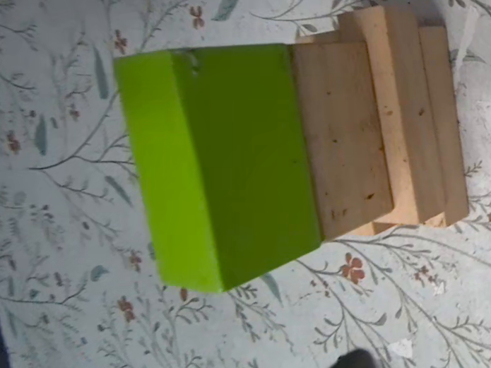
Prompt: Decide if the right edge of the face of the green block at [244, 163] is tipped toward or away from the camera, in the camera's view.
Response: away from the camera

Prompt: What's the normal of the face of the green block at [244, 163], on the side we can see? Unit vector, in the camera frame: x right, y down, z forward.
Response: [0.51, 0.03, -0.86]

